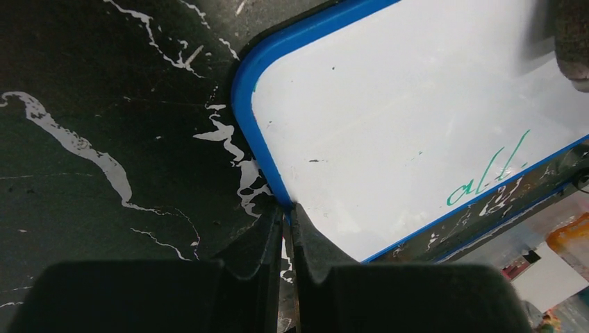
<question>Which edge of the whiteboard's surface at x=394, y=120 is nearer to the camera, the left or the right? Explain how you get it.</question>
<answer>Normal (right, down, forward): (0.41, 0.66, -0.63)
Result: Left</answer>
